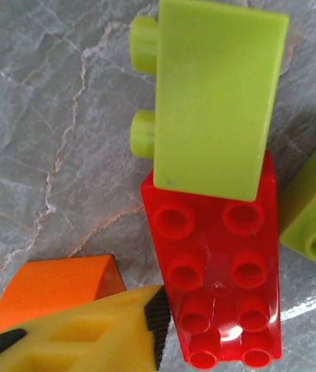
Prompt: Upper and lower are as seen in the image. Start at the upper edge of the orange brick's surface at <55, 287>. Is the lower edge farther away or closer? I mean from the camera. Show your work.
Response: Normal (right, down, forward): [-0.30, -0.71, -0.64]
Result: closer

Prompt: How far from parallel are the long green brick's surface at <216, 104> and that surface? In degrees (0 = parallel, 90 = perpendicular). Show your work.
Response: Normal (right, down, forward): [-0.26, 0.43, -0.87]
Other normal: [-0.30, -0.71, -0.64]
Result: 71 degrees

